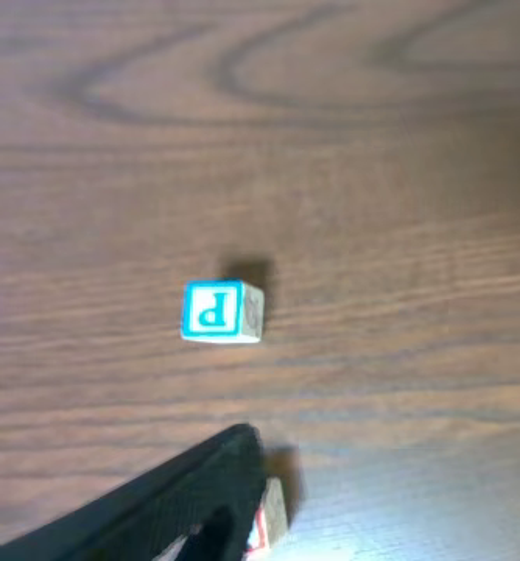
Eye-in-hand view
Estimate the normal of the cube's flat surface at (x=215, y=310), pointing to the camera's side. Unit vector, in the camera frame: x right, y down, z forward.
[-0.38, -0.17, -0.91]
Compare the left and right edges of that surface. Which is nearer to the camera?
right
